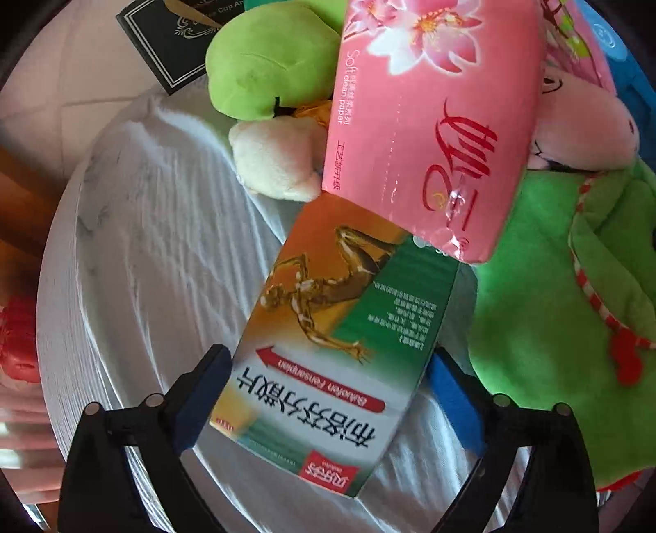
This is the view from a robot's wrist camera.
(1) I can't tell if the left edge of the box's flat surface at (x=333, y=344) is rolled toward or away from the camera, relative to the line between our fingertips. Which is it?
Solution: away
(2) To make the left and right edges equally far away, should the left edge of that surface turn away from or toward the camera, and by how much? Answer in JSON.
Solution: {"turn": "toward", "degrees": 7}
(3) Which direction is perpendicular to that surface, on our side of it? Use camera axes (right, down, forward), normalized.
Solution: [-0.14, -0.29, -0.95]
